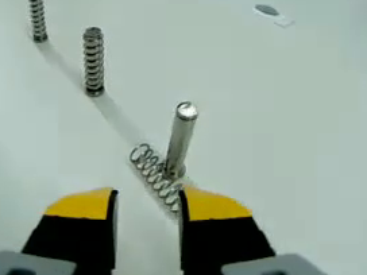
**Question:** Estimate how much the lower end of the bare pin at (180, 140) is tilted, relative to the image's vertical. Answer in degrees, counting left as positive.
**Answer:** 13

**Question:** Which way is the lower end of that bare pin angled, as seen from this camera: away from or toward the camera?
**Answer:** Away

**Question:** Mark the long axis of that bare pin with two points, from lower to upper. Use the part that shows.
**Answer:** (170, 178) and (188, 101)

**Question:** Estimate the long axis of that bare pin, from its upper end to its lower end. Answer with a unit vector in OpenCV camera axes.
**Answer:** (-0.15, 0.64, 0.75)

